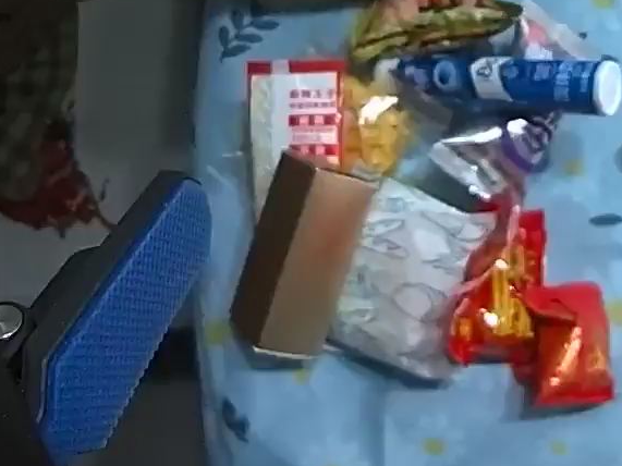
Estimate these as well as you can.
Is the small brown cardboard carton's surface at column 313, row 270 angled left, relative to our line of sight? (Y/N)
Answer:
N
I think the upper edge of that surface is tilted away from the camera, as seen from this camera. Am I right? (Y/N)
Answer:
N
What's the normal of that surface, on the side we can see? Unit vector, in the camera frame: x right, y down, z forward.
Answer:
x=0.37, y=0.30, z=-0.88
